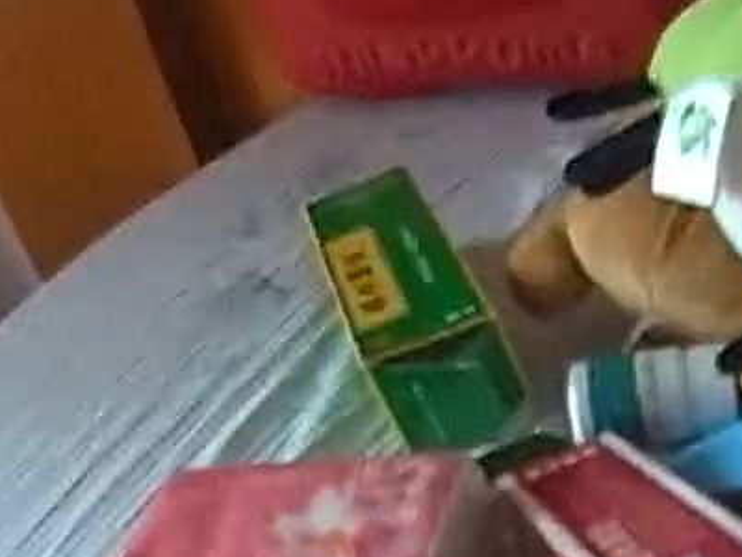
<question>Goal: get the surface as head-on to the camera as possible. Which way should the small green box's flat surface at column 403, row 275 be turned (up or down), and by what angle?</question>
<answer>turn it 59 degrees down</answer>
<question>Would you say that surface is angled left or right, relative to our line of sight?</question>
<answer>left</answer>
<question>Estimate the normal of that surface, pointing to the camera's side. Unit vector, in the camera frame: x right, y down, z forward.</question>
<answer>x=-0.29, y=-0.82, z=-0.49</answer>
